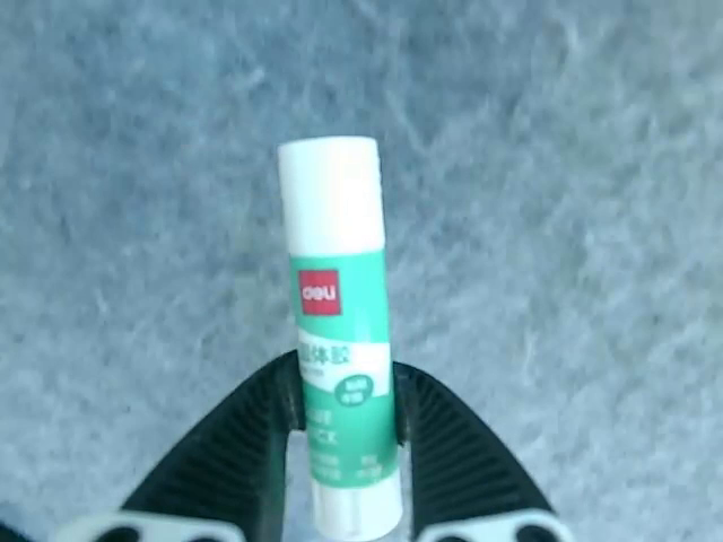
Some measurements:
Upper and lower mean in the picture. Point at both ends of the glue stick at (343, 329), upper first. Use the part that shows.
(325, 137) and (362, 540)

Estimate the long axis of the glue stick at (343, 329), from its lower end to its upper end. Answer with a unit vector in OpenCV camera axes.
[-0.09, -0.99, -0.13]

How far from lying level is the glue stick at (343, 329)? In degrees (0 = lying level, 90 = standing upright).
15 degrees

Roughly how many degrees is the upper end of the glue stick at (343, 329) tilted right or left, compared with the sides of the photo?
left by 5 degrees

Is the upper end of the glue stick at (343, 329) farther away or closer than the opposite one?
closer

